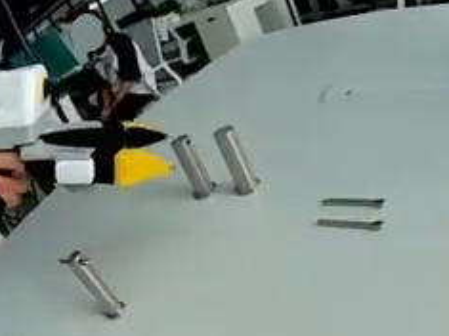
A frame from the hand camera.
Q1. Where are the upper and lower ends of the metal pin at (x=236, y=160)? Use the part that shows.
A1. (x=221, y=127) and (x=251, y=192)

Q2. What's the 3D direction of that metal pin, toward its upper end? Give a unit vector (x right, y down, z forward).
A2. (-0.40, -0.83, -0.38)

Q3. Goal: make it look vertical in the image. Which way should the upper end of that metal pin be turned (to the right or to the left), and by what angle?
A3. Turn it 25° to the right.

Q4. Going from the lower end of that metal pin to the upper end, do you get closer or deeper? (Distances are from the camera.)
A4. Closer.

